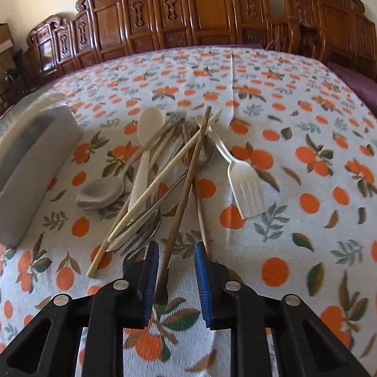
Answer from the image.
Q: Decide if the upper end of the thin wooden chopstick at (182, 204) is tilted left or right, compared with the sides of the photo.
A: Right
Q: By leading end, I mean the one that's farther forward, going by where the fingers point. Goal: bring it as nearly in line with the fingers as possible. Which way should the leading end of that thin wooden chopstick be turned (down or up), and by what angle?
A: Turn it down by 48°
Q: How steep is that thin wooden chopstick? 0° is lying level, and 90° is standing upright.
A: 4°
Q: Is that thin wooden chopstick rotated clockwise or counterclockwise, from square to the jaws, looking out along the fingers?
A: Clockwise
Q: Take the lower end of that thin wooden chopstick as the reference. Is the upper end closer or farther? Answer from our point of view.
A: Farther
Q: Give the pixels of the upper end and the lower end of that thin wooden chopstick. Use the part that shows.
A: (209, 106) and (154, 301)
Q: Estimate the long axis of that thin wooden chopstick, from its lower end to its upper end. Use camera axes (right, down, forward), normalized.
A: x=0.23, y=-0.83, z=0.51
